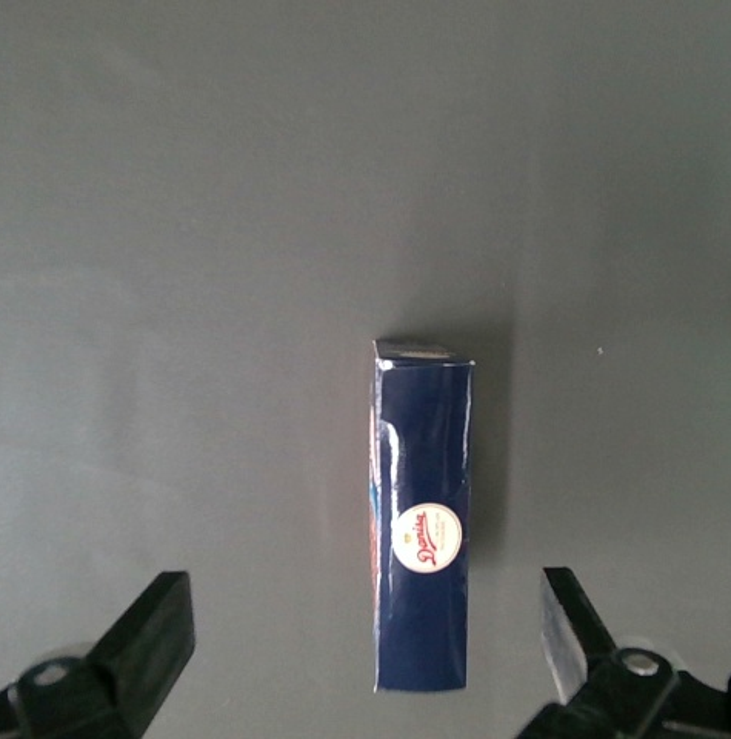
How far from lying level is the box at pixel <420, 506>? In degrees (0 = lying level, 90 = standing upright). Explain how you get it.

Ends: upper <419, 340>; lower <421, 690>
Axis, lower to upper (right, down, forward): (-0.02, -0.99, -0.11)
Up: (0.02, 0.12, -0.99)
Result: 0°.

